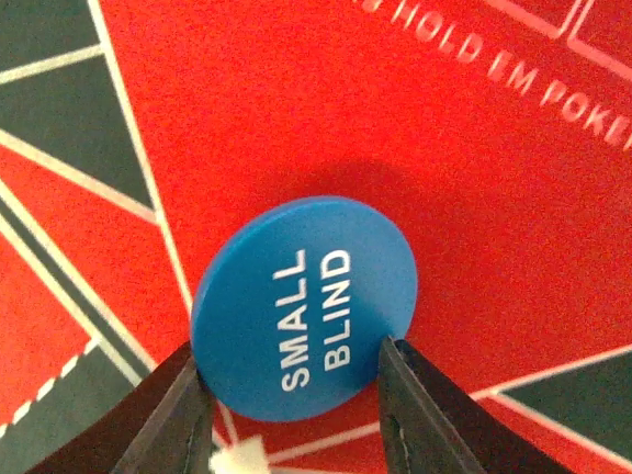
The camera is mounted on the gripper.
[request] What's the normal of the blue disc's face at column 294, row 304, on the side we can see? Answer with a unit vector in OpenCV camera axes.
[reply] [0.39, 0.36, -0.85]
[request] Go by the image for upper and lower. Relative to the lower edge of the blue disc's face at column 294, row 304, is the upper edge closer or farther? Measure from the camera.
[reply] Closer
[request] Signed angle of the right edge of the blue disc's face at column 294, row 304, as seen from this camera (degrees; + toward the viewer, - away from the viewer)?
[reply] -23
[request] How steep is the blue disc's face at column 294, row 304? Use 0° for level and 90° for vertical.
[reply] 25 degrees
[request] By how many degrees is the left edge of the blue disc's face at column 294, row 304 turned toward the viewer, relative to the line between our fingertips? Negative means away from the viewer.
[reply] 20
